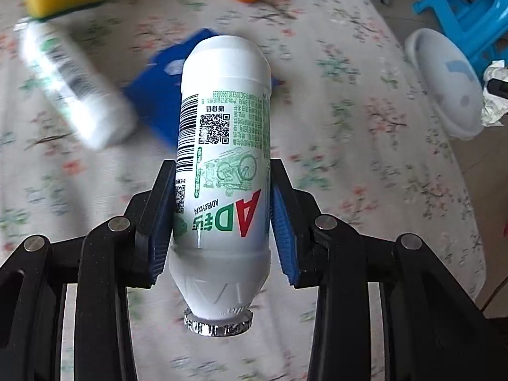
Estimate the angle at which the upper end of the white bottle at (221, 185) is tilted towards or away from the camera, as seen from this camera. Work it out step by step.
Ends: upper (227, 35); lower (215, 332)
Axis, lower to upper (right, down, forward): (0.01, -1.00, 0.08)
Result: Away from the camera by 8°

